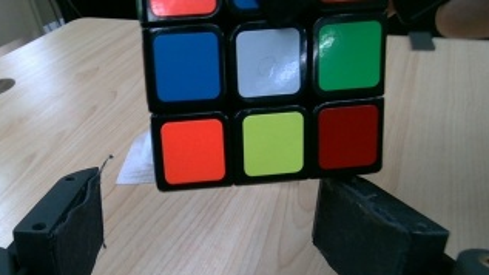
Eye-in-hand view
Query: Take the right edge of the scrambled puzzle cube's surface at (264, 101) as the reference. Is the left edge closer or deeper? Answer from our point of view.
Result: closer
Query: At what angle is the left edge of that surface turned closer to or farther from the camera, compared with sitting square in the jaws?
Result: 0 degrees
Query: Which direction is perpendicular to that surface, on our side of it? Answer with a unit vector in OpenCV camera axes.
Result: [0.20, 0.09, -0.98]
